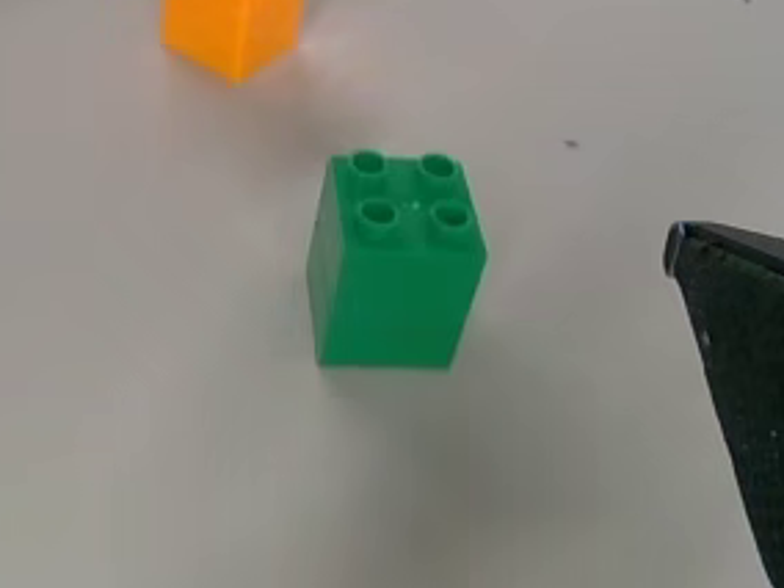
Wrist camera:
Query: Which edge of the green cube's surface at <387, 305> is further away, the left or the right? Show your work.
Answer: Normal (right, down, forward): [0.12, 0.70, -0.71]
Result: right
